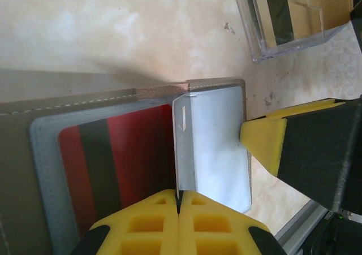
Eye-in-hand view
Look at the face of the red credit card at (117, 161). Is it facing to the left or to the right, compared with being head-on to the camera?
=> To the right.
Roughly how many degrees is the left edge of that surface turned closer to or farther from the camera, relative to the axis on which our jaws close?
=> Closer to the camera by 39°.
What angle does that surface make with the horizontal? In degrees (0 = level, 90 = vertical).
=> 3°.
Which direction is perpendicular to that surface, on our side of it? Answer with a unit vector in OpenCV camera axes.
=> x=0.64, y=0.06, z=-0.77
